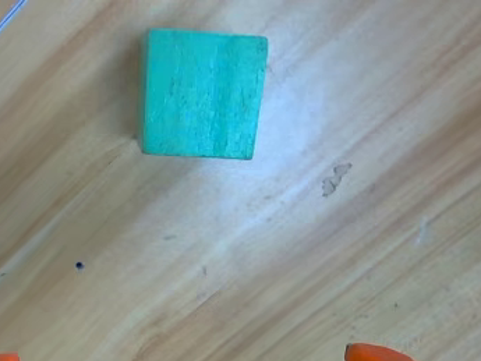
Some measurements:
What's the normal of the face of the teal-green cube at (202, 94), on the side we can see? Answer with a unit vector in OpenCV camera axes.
x=0.23, y=0.19, z=-0.95

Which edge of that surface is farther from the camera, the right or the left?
The right edge.

